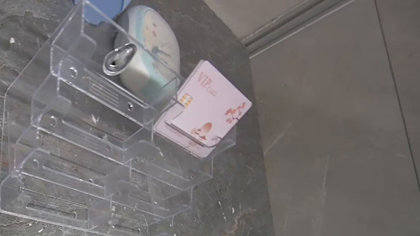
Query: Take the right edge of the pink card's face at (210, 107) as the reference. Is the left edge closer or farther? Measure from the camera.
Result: closer
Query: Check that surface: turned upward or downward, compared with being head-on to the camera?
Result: down
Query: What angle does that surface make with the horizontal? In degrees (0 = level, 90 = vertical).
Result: 53°
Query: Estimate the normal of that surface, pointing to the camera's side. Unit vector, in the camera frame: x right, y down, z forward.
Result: x=0.65, y=0.49, z=-0.58
